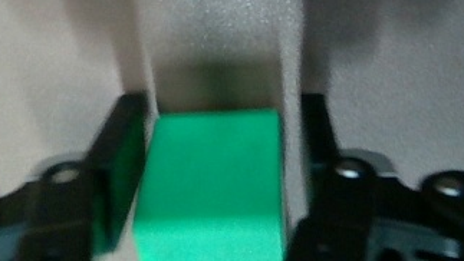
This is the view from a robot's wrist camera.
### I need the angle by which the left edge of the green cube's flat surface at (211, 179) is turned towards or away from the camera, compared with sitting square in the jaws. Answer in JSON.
{"direction": "none", "degrees": 0}

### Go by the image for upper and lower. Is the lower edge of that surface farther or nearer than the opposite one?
nearer

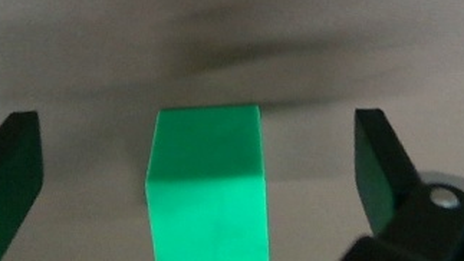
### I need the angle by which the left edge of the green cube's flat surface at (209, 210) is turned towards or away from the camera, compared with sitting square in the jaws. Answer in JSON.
{"direction": "away", "degrees": 4}

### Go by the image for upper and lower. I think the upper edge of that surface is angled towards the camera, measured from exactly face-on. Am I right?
yes

